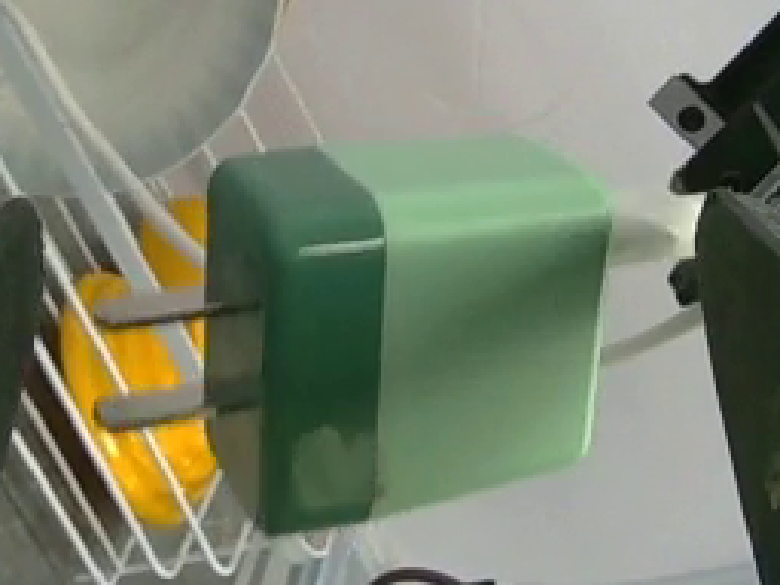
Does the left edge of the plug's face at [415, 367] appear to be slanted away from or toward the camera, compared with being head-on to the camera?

Toward.

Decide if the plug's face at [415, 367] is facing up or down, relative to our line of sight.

Down.

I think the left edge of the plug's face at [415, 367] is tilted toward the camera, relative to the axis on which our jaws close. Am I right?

Yes.

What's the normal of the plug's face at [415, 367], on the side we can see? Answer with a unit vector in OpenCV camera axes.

x=0.34, y=0.40, z=-0.85

